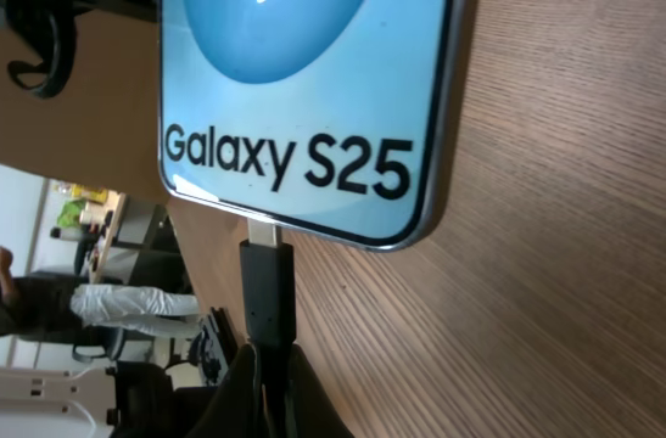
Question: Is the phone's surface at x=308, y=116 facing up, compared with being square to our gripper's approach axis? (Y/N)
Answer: Y

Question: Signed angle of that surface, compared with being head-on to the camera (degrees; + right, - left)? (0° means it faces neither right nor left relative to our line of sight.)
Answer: -35

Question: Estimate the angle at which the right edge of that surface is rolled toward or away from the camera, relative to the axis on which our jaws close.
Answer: 39 deg toward the camera

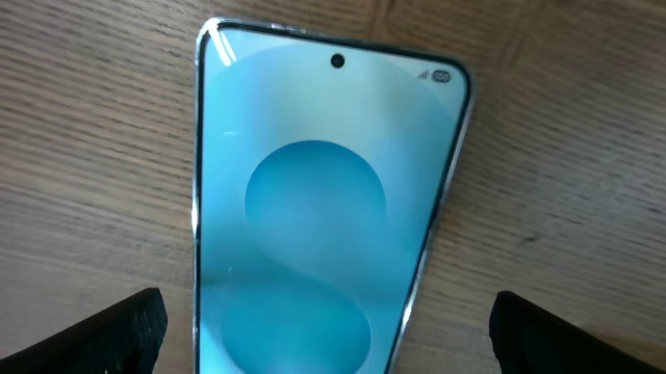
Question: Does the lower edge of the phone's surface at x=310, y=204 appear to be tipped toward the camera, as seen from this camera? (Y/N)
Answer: N

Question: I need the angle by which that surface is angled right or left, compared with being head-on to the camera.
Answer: 5 deg left

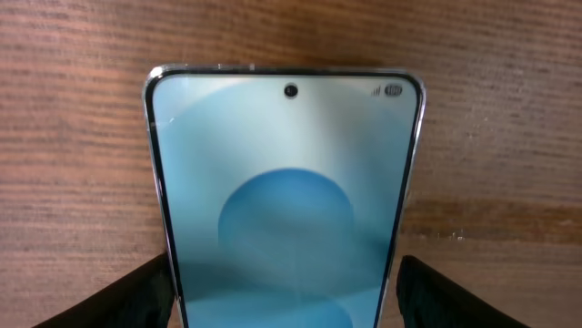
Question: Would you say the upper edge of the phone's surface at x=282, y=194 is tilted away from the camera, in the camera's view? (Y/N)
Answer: N

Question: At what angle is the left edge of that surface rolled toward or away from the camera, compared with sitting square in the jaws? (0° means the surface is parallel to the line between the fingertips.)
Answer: 5 deg toward the camera

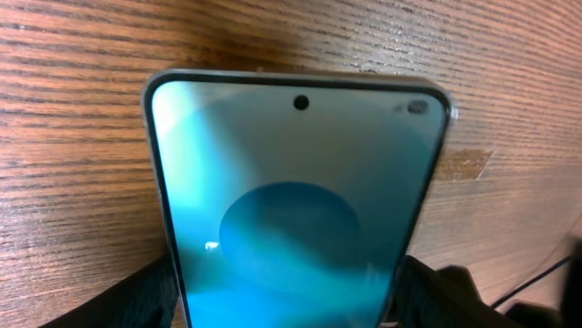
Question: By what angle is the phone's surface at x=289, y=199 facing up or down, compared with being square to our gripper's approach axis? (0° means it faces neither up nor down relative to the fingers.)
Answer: 3 deg down

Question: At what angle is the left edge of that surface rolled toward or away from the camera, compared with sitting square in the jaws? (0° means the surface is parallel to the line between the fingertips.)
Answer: 3 deg toward the camera

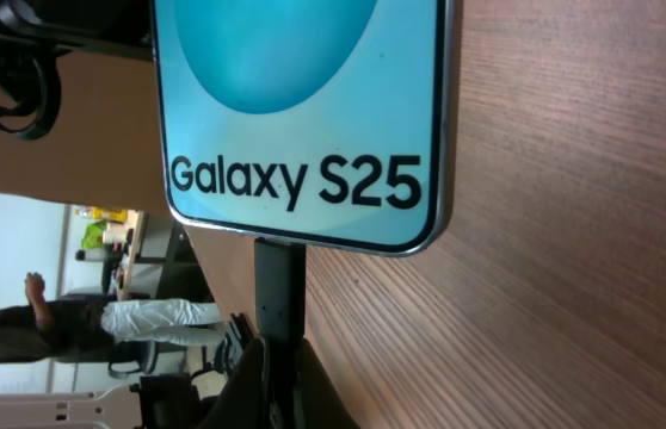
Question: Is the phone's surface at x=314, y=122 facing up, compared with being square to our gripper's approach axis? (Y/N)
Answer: Y

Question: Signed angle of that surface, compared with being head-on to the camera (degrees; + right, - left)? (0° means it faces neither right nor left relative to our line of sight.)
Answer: -29

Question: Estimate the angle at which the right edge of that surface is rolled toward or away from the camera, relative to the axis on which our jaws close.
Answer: 33 deg toward the camera

